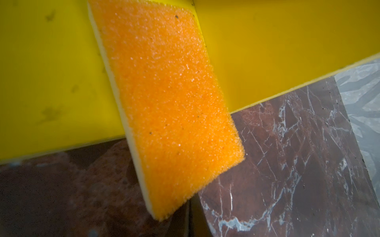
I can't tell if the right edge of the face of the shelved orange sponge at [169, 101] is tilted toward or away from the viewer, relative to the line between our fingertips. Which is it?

away

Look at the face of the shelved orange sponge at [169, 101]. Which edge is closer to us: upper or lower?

lower

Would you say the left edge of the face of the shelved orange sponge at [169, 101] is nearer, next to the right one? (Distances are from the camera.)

yes

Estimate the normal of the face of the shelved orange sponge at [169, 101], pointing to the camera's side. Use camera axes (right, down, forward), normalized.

[0.49, -0.24, -0.84]

